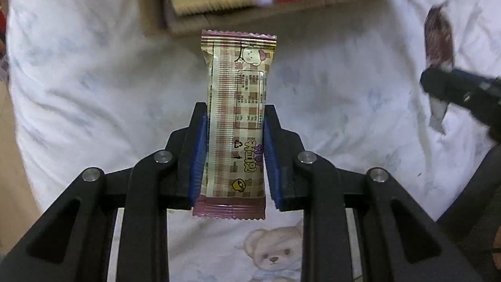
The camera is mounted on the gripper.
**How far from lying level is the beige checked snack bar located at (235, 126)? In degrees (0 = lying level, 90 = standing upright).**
8°

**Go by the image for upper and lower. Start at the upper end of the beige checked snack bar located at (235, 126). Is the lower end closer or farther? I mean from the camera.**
farther

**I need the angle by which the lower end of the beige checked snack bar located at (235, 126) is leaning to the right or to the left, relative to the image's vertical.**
4° to the left

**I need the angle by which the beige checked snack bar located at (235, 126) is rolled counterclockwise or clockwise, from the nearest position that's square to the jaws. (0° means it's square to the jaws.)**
4° clockwise

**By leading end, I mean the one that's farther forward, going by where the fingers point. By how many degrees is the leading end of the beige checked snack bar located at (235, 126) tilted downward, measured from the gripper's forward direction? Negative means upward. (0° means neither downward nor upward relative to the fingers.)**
-65

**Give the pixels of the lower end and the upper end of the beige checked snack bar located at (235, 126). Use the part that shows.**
(228, 219) and (241, 32)

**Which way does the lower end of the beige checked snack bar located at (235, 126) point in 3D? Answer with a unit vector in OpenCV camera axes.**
(-0.07, 0.98, 0.21)

